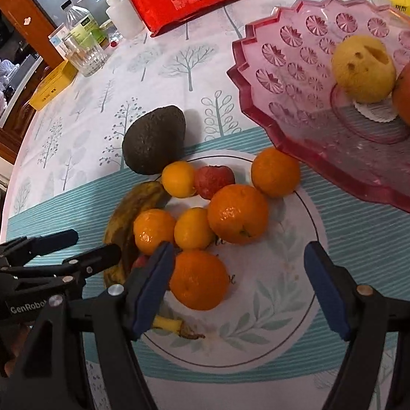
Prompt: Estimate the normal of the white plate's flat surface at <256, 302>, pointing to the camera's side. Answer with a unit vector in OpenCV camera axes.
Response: [-0.36, -0.30, -0.88]

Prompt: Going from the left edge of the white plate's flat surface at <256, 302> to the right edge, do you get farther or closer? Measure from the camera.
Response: closer

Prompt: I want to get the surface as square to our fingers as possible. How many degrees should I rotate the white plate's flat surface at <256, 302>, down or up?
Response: turn it 38 deg down

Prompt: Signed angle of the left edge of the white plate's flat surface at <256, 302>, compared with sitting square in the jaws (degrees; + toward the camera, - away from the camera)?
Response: -13

